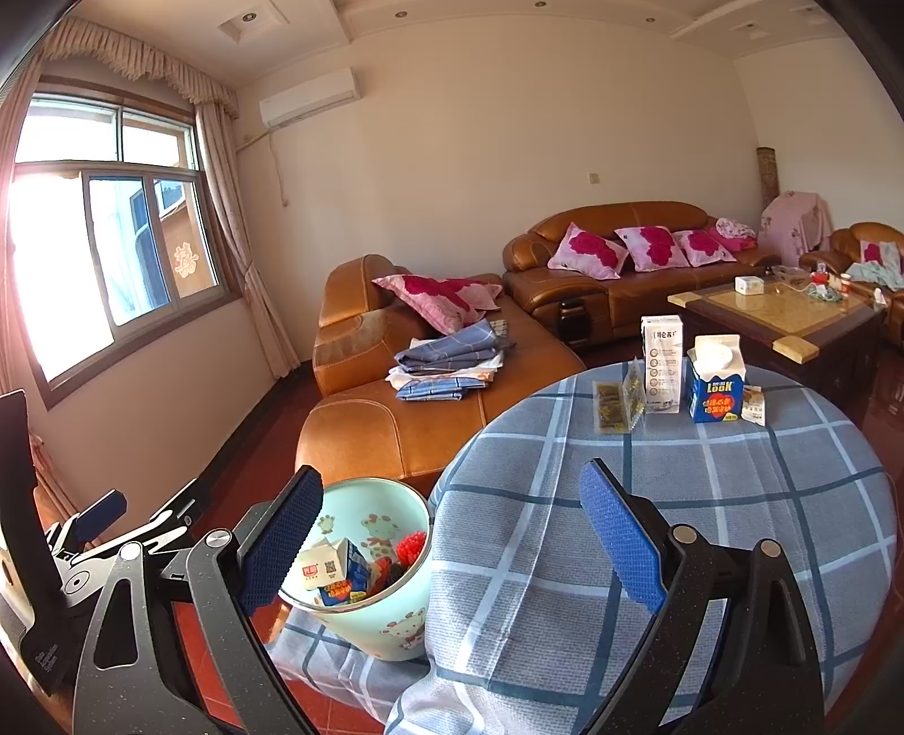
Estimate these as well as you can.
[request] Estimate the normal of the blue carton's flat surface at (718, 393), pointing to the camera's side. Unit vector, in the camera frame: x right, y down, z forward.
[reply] x=-0.32, y=0.42, z=-0.85
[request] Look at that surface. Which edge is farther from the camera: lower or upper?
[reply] the lower edge
